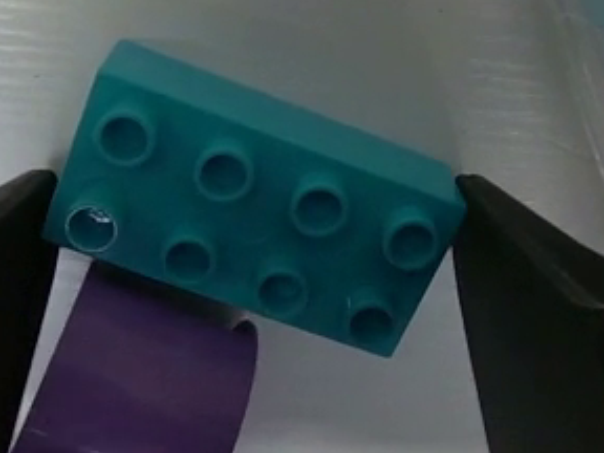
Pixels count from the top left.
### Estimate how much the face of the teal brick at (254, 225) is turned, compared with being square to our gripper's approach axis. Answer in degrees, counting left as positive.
-2

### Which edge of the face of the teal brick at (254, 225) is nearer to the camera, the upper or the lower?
Upper

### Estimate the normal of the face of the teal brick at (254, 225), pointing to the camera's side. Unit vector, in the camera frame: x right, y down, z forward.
x=0.03, y=0.42, z=-0.91

